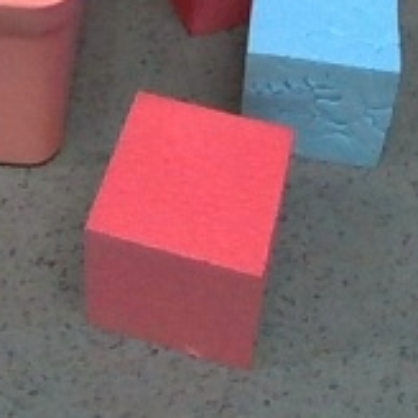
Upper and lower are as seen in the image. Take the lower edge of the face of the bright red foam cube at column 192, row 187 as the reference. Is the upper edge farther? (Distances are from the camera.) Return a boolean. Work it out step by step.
Normal (right, down, forward): x=0.07, y=-0.57, z=-0.82
Result: true

